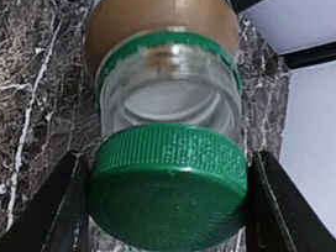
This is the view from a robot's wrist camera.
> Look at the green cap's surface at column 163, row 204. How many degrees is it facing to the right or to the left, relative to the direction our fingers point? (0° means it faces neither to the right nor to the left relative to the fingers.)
3 degrees to the left
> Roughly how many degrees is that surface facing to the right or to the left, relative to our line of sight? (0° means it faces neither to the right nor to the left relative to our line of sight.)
5 degrees to the left
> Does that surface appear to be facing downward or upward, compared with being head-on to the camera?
Downward
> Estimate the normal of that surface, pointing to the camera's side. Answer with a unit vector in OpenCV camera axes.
(-0.05, 0.62, -0.78)
